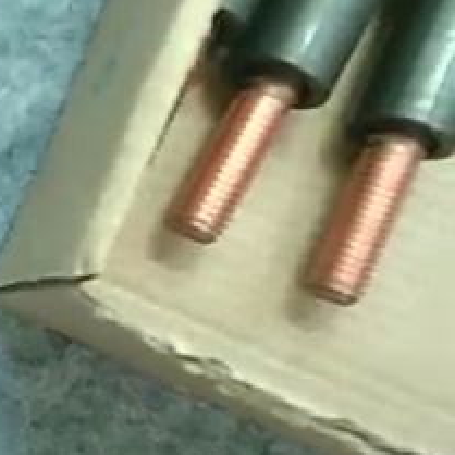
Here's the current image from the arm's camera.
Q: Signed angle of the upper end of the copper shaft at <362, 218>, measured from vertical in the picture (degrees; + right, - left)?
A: 22
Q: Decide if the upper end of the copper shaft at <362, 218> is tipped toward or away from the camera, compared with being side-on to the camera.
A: away
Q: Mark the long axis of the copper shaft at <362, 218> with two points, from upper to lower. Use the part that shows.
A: <397, 132> and <328, 301>
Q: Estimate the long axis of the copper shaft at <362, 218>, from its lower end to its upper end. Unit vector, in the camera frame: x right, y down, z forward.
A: [0.34, -0.92, 0.19]
